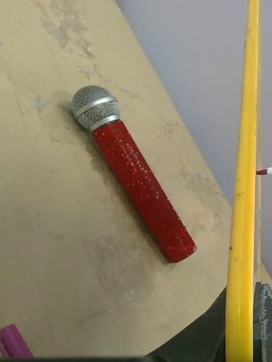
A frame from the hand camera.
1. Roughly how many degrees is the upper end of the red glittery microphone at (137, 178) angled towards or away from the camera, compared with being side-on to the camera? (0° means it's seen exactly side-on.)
3 degrees away from the camera
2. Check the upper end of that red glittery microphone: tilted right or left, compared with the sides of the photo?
left
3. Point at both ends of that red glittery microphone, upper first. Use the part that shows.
(81, 88) and (185, 257)
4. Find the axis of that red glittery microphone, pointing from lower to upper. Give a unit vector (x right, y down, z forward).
(-0.50, -0.87, 0.05)
